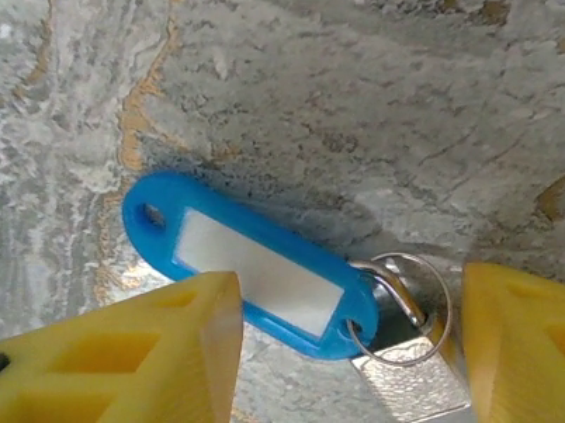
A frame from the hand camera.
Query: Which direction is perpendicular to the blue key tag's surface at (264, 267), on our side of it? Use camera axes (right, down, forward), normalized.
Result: (-0.32, 0.47, -0.83)
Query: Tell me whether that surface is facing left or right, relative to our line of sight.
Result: left
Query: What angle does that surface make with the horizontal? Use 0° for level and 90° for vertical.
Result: 5 degrees
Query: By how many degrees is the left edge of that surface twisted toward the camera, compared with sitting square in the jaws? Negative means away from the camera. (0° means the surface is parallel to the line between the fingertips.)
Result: -13
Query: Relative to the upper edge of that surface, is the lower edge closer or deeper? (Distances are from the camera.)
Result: deeper
